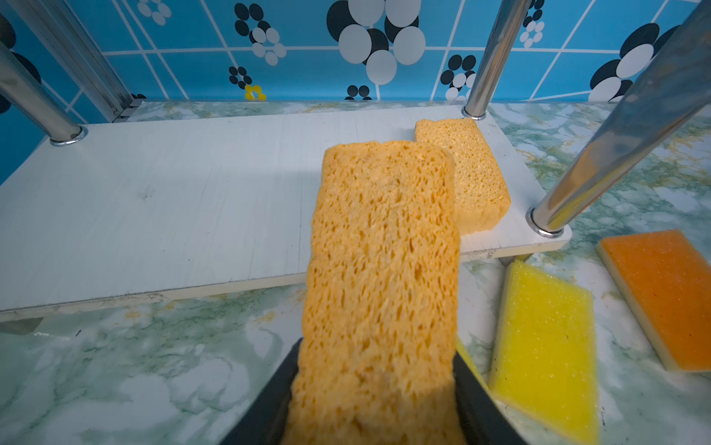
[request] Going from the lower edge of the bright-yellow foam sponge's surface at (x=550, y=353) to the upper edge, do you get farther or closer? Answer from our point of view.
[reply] Farther.
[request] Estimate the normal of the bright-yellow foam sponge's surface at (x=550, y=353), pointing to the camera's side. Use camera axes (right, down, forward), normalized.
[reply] (-0.03, -0.57, -0.82)
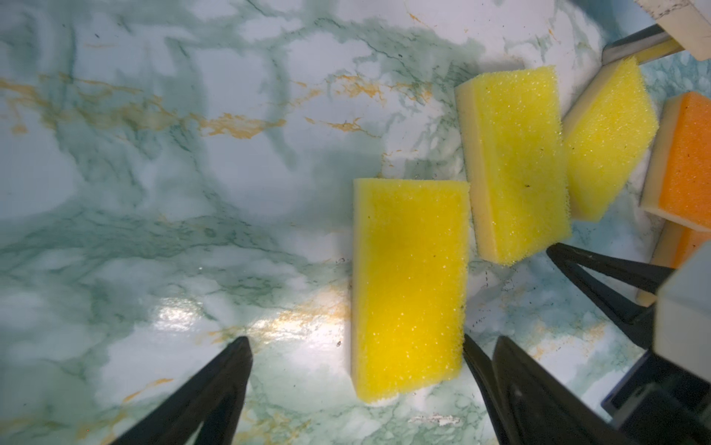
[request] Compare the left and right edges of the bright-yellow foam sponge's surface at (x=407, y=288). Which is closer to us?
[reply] Left.
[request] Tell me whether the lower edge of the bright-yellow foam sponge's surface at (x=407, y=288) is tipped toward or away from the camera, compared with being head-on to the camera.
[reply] Away.
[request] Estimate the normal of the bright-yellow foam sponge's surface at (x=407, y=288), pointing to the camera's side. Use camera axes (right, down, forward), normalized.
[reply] (0.27, 0.12, -0.96)
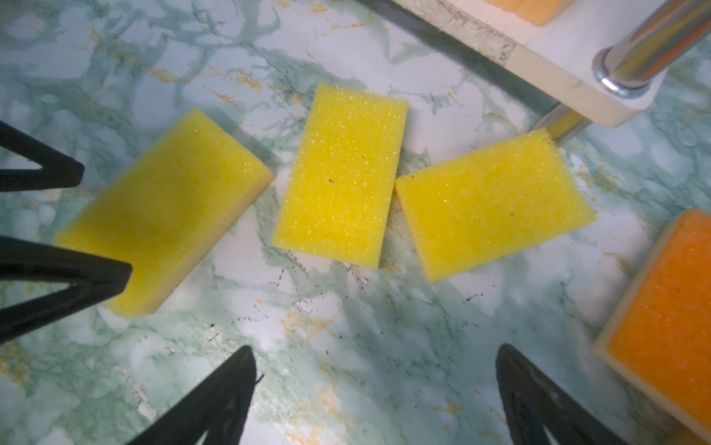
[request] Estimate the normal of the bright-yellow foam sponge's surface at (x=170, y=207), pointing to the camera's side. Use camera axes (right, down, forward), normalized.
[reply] (-0.02, -0.25, -0.97)
